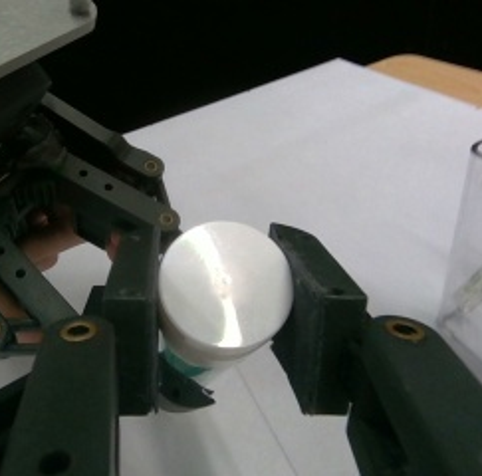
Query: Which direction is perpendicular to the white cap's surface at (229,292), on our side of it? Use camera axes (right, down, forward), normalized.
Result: [0.19, -0.46, -0.87]
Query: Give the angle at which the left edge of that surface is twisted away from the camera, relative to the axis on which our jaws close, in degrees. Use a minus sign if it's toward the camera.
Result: -3
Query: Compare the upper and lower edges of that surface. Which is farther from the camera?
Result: Upper
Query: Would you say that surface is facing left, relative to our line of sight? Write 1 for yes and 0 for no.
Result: 0
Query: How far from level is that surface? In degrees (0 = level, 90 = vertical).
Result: 29°
